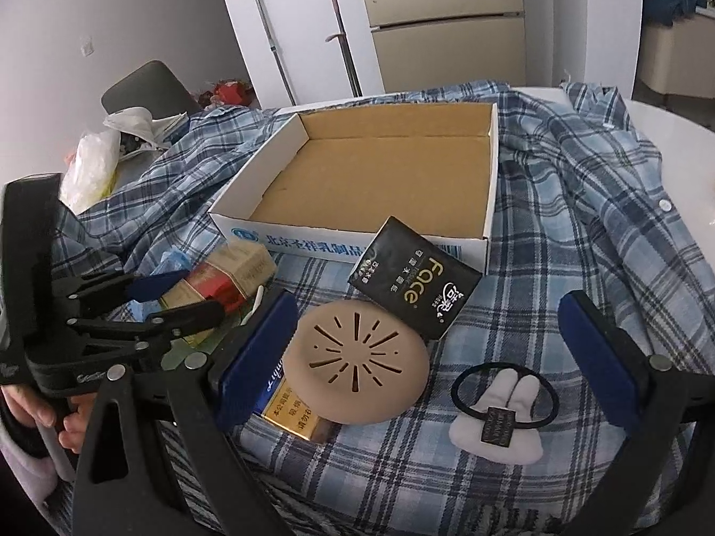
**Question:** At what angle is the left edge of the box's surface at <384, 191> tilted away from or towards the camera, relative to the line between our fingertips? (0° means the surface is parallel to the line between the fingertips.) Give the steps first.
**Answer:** Normal (right, down, forward): [-0.28, -0.57, -0.77]
Line between the fingertips: [0.98, 0.02, -0.20]
Result: Away from the camera by 8 deg

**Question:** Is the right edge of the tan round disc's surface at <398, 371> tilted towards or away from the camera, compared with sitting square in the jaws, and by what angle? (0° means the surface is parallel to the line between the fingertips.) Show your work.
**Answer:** Normal (right, down, forward): [0.06, -0.76, -0.64]
Line between the fingertips: [0.98, 0.02, -0.20]
Result: Away from the camera by 10 deg

